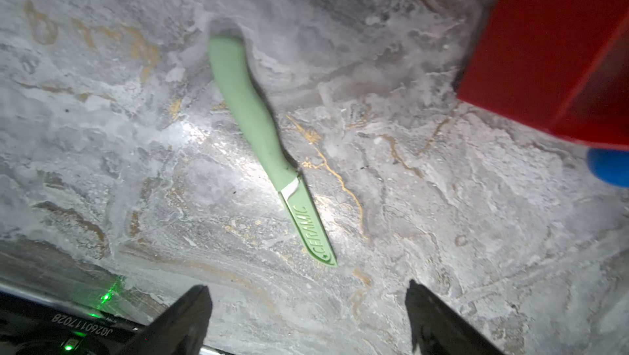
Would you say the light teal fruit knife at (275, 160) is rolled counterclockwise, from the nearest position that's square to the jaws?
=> Yes
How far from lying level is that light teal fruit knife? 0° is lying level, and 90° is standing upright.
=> 1°
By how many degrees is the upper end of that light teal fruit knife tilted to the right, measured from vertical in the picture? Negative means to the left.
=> -28
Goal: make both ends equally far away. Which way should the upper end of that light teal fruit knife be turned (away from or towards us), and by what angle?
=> Turn it away from us by 28°
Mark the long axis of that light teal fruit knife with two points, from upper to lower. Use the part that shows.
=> (209, 36) and (332, 268)
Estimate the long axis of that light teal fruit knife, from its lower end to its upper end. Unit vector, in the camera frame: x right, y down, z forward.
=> x=-0.38, y=-0.78, z=-0.49
